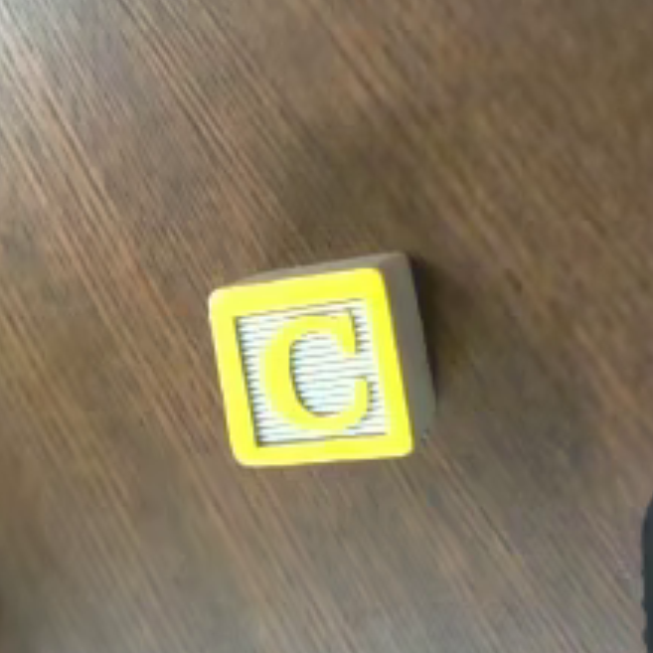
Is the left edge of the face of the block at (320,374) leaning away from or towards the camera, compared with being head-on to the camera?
away
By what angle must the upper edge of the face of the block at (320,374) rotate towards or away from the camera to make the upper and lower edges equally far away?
turn it 11 deg away from the camera
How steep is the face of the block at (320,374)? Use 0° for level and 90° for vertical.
1 deg
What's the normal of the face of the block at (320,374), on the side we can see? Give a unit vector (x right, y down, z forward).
[-0.24, 0.15, -0.96]
